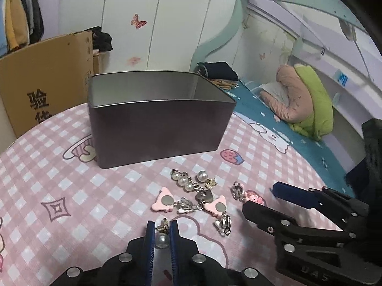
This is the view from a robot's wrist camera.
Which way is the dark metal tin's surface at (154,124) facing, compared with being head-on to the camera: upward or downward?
Down.
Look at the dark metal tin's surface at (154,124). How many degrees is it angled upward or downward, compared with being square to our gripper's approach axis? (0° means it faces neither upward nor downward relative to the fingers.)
40 deg down.
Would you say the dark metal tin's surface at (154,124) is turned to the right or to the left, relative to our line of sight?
Right.
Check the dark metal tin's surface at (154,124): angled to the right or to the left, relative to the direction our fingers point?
Right.
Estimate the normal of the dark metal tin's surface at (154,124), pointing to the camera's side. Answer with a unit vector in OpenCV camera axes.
(0.43, 0.64, -0.64)
